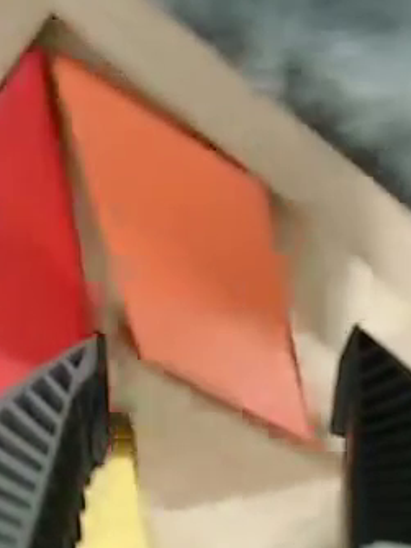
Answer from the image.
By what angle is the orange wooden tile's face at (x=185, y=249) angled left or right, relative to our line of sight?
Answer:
Right by 2°.
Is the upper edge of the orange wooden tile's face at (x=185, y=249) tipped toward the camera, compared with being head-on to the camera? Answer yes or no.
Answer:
Yes.
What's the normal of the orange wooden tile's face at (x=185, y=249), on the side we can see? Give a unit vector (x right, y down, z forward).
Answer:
x=0.06, y=0.39, z=-0.92
